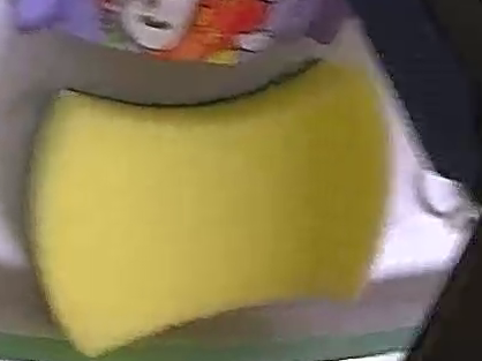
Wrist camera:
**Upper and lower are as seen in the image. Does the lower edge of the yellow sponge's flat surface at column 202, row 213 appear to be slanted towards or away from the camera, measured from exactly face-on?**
Away.

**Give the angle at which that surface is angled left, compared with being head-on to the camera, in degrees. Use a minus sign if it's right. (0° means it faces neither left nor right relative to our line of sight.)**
-22

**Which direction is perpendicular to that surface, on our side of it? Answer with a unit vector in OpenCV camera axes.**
x=0.40, y=0.30, z=-0.86

